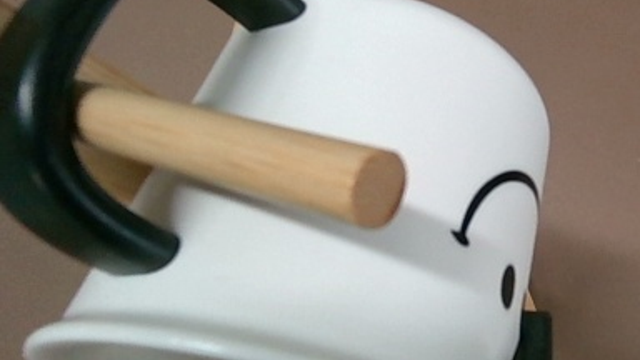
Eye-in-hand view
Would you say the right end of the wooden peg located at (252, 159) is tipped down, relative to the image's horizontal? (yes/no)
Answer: yes
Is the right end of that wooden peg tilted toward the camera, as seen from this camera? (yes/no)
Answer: yes
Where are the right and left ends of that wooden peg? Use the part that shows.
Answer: (401, 200) and (76, 110)
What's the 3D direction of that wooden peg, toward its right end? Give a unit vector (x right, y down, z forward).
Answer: (0.79, 0.24, -0.56)
